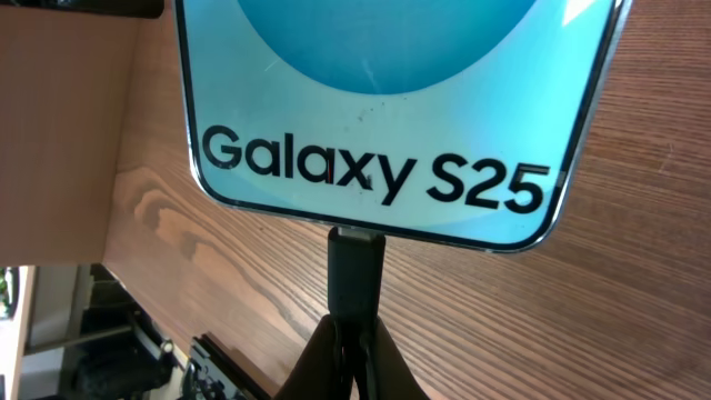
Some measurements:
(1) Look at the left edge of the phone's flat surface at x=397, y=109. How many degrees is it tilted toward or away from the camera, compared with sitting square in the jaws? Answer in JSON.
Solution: {"direction": "away", "degrees": 11}
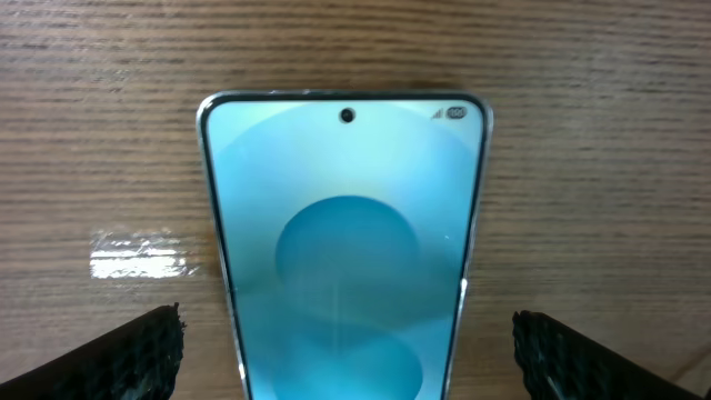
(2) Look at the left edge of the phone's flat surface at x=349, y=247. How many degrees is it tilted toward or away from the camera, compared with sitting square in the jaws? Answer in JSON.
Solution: {"direction": "toward", "degrees": 5}
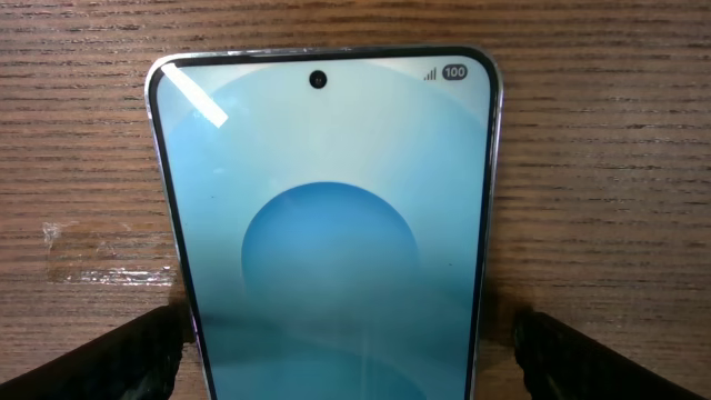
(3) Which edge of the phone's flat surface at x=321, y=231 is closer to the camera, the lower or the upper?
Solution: Upper
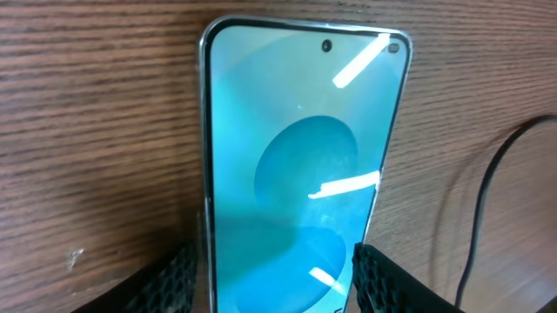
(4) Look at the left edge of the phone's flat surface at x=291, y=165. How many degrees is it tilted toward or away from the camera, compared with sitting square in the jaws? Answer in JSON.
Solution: {"direction": "toward", "degrees": 25}
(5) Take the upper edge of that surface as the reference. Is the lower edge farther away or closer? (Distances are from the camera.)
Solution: Farther away
